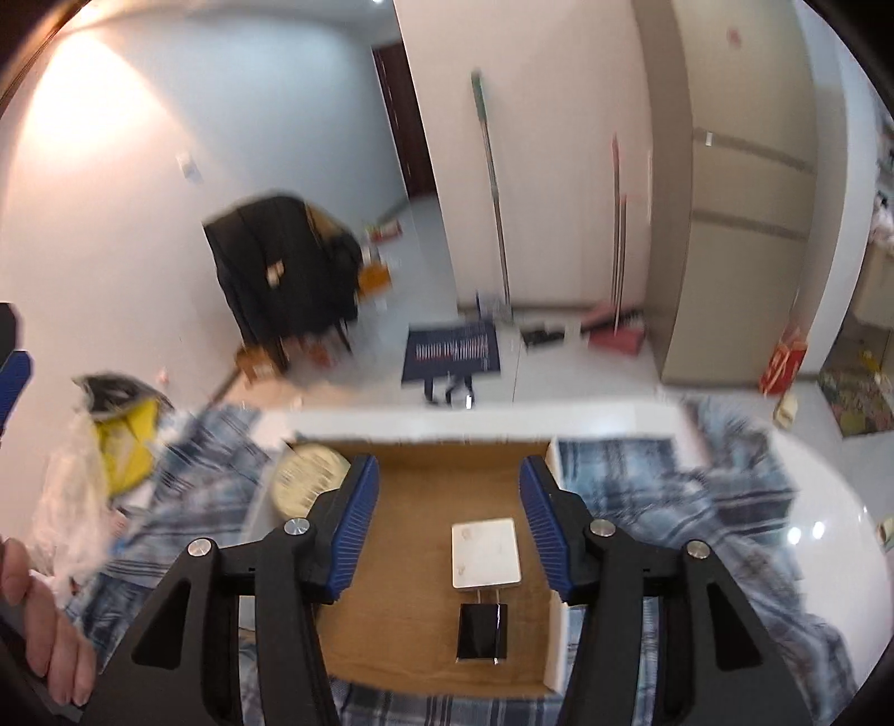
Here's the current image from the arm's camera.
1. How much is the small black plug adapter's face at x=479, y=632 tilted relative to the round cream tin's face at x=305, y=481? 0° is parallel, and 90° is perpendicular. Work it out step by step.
Normal (right, down, forward): x=-0.20, y=-0.73, z=-0.65
Other normal: x=-0.17, y=-0.69, z=-0.70
Result: 4 degrees
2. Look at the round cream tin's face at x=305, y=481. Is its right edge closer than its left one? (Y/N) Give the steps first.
Normal (right, down, forward): x=-0.17, y=-0.69, z=-0.70
Result: Y
